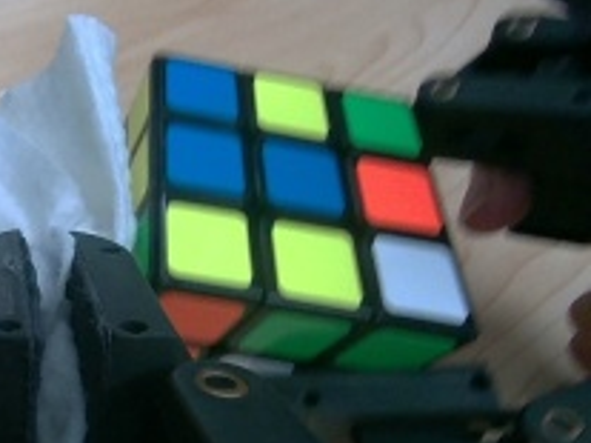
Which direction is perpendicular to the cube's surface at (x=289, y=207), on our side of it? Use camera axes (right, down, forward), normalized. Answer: [0.45, -0.55, -0.70]
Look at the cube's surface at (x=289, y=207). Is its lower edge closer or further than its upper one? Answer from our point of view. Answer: closer
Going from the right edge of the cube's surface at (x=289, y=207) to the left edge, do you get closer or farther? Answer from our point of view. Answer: closer
